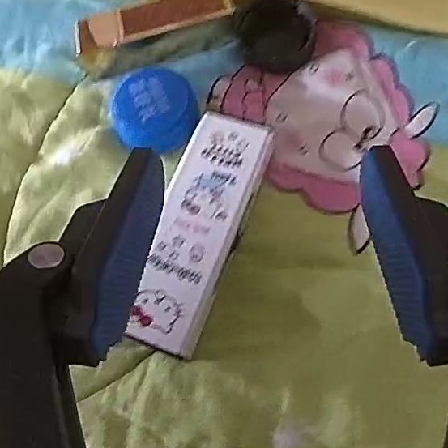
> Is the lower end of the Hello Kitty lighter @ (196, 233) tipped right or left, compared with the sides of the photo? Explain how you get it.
Ends: lower (155, 348); upper (237, 117)
Result: left
